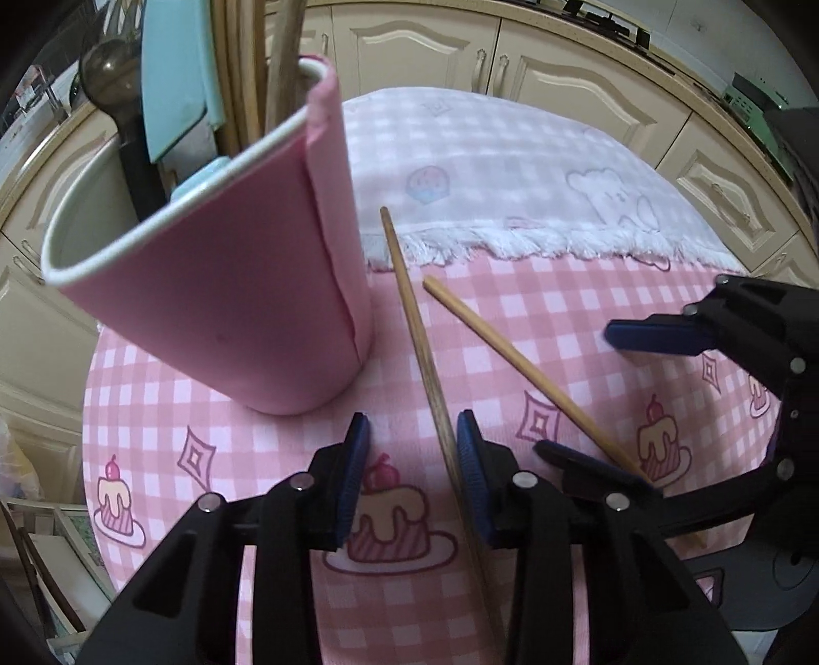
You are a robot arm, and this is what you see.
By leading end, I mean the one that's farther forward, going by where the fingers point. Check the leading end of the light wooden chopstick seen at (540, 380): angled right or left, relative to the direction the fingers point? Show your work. Ends: left (423, 278); right (647, 487)
Axis, right to left (right, down, forward): (-0.73, -0.65, 0.21)
Fingers: (0.00, -0.23, 0.97)
Result: left
